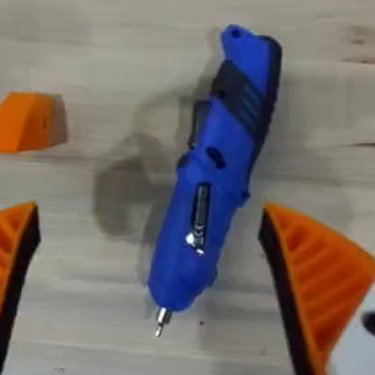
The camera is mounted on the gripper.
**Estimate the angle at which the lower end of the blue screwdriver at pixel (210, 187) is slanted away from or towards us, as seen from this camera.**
away by 3°

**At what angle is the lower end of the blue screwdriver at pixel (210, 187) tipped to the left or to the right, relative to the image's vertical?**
left by 19°

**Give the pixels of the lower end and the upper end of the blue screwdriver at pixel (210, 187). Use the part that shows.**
(158, 337) and (264, 33)

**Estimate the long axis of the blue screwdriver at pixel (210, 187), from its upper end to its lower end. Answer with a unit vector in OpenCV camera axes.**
[-0.32, 0.94, 0.06]

